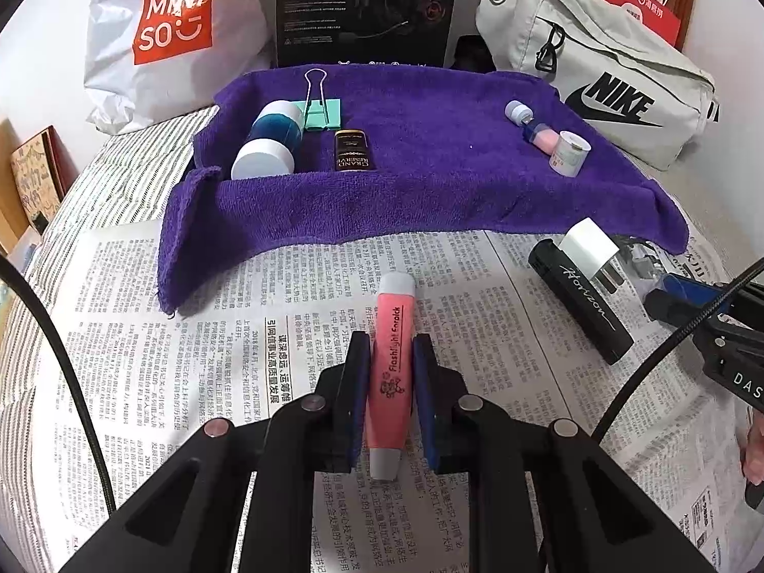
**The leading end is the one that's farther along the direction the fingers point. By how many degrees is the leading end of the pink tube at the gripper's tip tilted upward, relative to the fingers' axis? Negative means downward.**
43

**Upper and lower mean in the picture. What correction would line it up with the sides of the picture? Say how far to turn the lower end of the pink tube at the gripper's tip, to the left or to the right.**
Turn it 3° to the right

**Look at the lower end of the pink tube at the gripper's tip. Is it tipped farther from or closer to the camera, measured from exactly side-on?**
Closer to the camera

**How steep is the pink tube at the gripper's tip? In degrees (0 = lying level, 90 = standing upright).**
9°

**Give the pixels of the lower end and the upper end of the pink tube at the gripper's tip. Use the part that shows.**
x=385, y=480 and x=396, y=272

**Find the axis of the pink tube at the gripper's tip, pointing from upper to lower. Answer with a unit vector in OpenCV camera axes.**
[-0.06, 0.89, -0.46]

